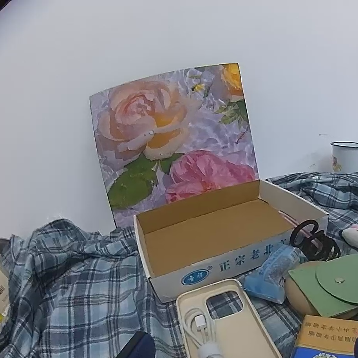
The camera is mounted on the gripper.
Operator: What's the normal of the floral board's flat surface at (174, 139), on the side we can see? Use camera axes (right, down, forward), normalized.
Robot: [0.03, 0.00, -1.00]
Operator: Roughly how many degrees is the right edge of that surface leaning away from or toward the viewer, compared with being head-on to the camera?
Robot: 1° away
